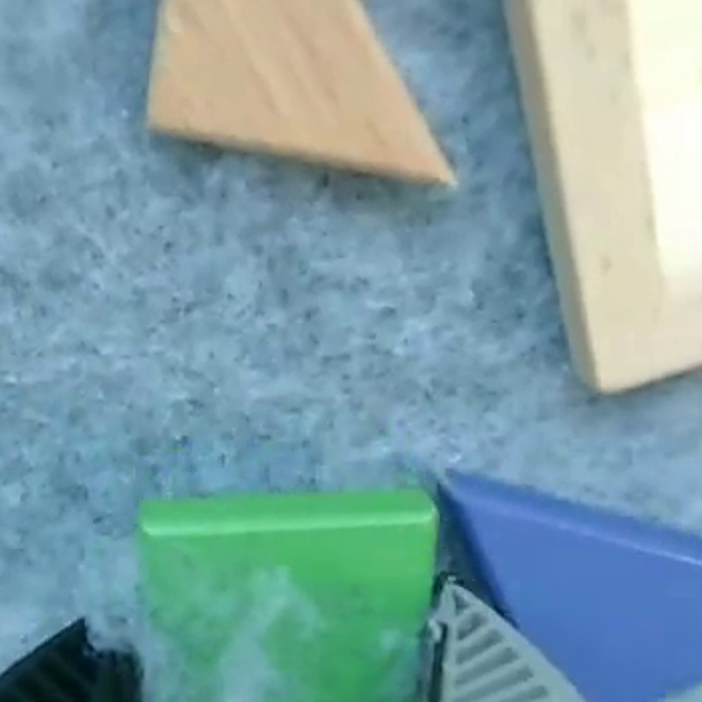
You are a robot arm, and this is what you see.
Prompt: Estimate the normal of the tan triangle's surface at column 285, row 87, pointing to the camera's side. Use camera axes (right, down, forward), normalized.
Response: [0.12, 0.37, -0.92]

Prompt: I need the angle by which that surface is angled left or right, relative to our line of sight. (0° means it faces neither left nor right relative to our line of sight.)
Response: 3 deg right

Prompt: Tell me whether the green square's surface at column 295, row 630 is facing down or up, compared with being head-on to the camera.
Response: Down

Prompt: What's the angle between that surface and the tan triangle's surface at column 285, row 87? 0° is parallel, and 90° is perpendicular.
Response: 9 deg

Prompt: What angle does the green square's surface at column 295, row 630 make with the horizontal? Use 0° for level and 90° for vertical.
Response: 6 deg

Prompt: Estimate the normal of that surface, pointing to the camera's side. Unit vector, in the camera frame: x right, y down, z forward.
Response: [0.16, 0.22, -0.96]

